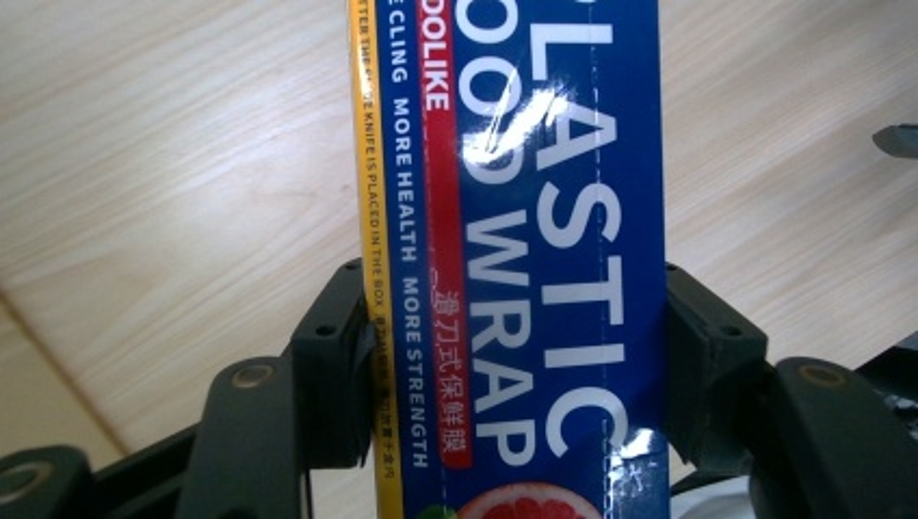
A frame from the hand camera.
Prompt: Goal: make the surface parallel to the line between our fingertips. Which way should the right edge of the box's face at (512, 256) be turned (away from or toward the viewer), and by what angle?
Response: Turn it 3° toward the viewer.

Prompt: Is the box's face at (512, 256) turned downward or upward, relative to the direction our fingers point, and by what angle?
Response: 16° up.

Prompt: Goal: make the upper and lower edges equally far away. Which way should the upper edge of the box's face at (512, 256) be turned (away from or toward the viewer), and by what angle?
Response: Turn it 1° away from the viewer.

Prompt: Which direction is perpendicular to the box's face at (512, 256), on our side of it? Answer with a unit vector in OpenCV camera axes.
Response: x=0.05, y=0.02, z=-1.00

